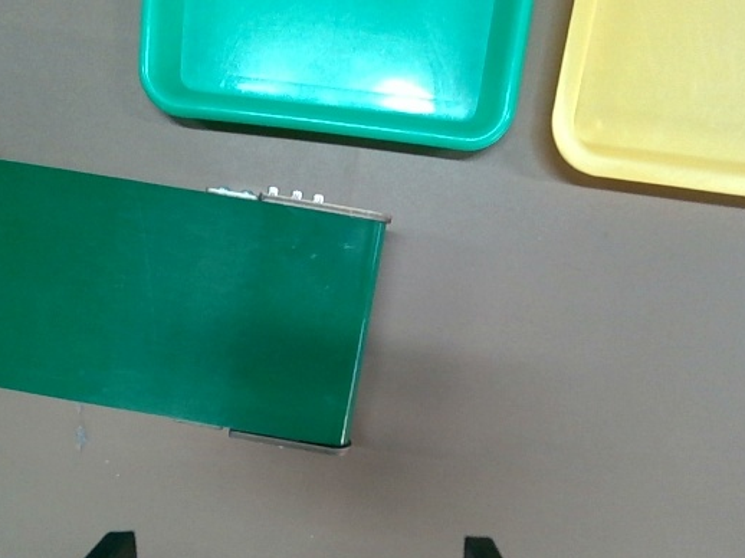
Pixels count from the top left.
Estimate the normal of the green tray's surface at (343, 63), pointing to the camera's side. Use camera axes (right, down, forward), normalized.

x=0.00, y=0.07, z=-1.00

